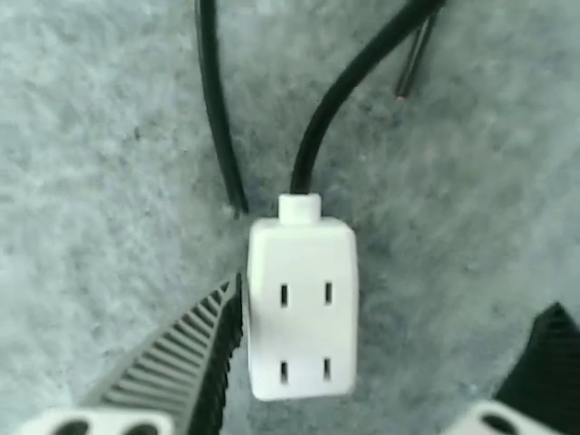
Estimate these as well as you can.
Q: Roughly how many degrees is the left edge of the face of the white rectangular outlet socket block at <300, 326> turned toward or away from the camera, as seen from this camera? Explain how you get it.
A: Normal (right, down, forward): (0.08, 0.16, -0.98)
Result: 7° toward
